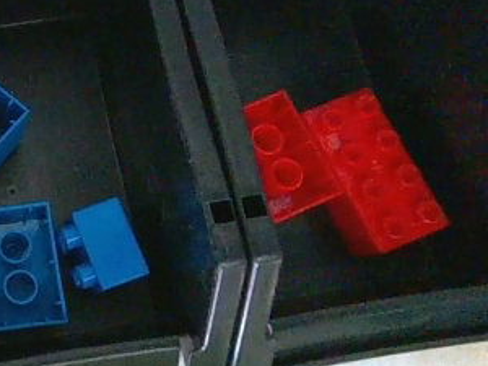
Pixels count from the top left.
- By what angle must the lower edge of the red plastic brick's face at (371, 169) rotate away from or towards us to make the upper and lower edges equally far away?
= turn it away from us by 15 degrees
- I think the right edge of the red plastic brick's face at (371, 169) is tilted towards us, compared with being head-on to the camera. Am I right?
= no
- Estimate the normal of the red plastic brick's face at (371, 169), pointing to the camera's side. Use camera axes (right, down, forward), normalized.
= (0.34, -0.22, -0.92)
